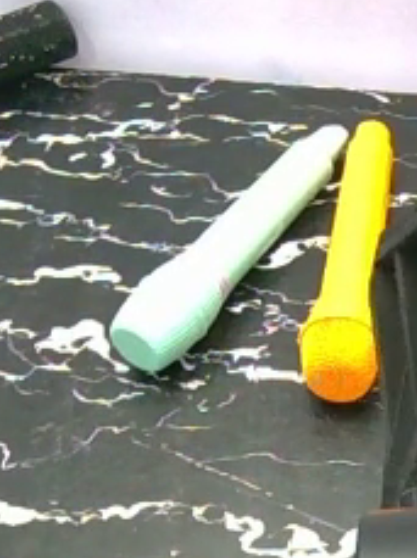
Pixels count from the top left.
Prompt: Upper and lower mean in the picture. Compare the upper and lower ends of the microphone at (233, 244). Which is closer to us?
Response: lower

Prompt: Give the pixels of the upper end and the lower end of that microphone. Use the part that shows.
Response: (343, 128) and (125, 359)

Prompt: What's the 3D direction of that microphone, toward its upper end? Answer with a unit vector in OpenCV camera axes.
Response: (0.54, -0.57, 0.62)

